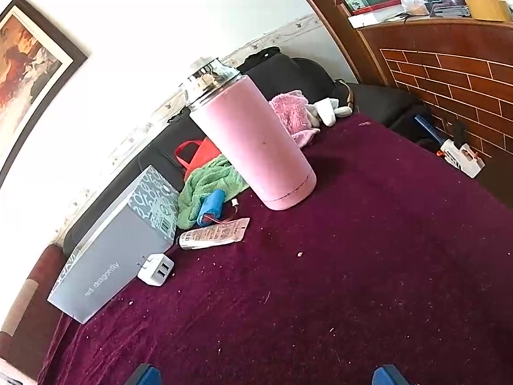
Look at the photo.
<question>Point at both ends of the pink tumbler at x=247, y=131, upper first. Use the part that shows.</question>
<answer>x=192, y=64 and x=298, y=202</answer>
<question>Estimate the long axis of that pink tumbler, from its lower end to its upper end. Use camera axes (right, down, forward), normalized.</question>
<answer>[-0.56, -0.73, -0.38]</answer>
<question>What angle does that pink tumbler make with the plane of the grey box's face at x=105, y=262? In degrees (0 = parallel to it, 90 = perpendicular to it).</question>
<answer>1 degree</answer>
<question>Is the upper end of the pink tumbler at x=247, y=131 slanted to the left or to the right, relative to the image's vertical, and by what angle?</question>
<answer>left by 38 degrees</answer>
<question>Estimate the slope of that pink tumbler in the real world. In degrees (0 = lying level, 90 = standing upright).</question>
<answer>88 degrees</answer>
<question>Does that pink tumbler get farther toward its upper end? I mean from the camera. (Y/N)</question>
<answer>N</answer>
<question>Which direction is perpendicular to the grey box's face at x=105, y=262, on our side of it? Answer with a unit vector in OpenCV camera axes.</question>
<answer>[0.13, 0.40, -0.91]</answer>
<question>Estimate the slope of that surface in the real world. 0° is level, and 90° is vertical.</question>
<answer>89 degrees</answer>
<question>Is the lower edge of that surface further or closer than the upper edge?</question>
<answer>further</answer>
